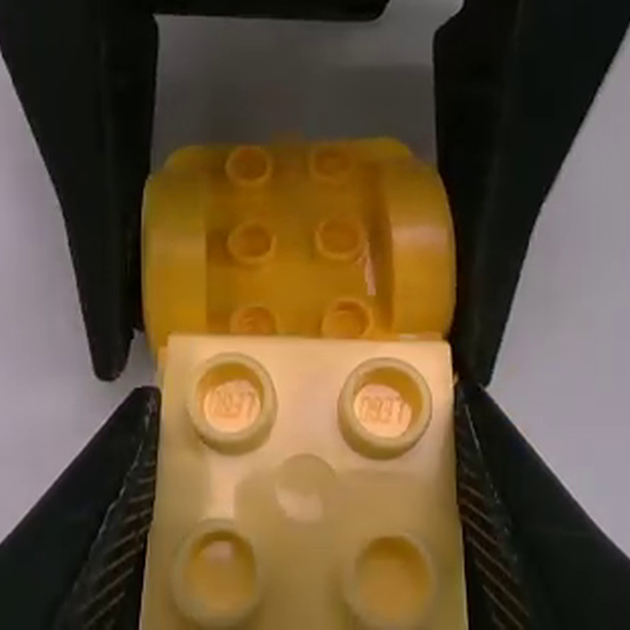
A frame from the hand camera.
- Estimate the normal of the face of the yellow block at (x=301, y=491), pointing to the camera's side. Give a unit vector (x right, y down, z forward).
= [0.01, -0.25, -0.97]
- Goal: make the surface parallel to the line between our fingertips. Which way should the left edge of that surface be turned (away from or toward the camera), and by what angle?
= Turn it toward the camera by 1 deg
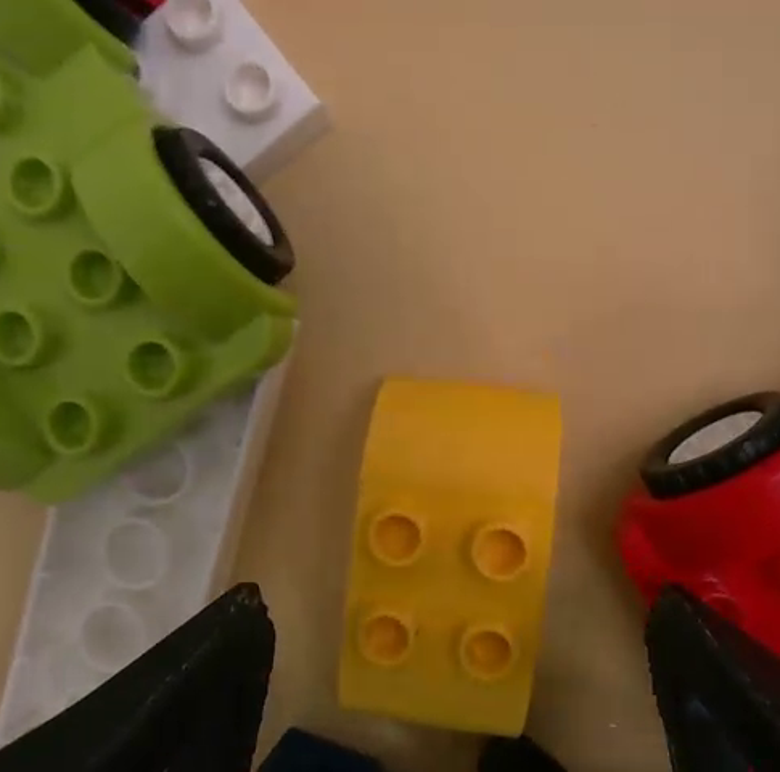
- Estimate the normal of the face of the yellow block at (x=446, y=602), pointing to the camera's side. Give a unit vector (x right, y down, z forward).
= [-0.20, 0.03, -0.98]
